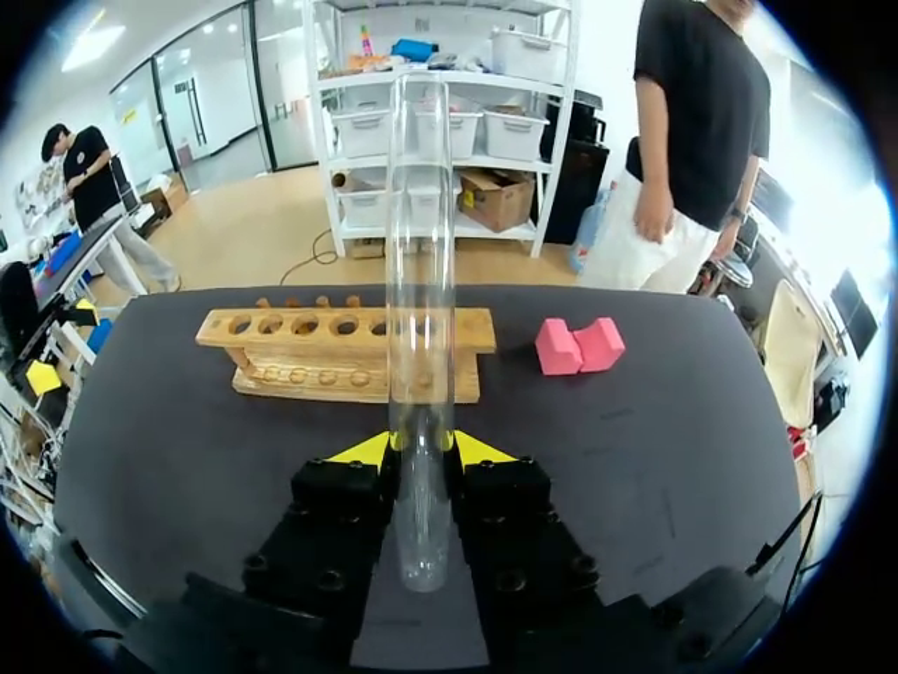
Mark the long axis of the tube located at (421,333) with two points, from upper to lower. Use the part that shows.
(419,73) and (428,591)

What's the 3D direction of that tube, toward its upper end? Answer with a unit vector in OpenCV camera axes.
(-0.02, -1.00, -0.02)

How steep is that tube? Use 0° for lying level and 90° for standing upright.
39°

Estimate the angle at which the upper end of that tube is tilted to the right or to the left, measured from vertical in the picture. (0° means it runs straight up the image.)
to the left by 1°

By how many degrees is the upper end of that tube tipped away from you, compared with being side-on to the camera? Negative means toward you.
-1

